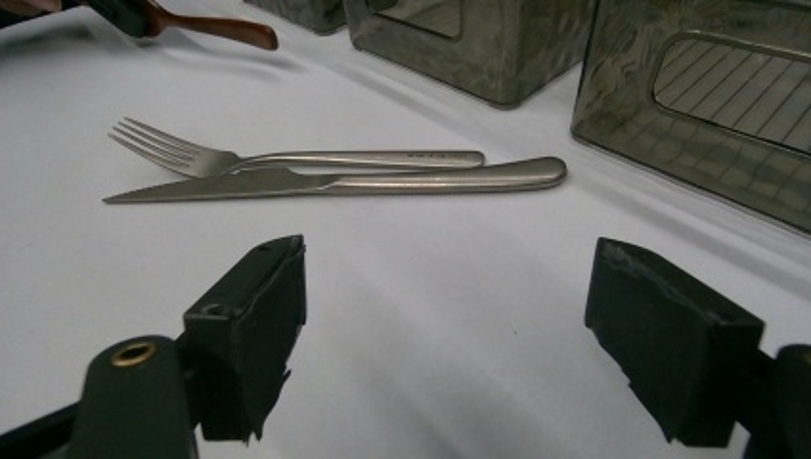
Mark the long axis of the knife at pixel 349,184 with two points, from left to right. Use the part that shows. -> 103,191 and 565,178
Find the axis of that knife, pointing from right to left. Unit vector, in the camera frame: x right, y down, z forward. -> [-0.99, 0.01, 0.13]
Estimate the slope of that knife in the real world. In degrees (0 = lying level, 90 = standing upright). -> 0°.
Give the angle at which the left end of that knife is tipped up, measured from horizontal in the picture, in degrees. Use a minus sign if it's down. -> -2
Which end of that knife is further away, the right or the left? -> Left.
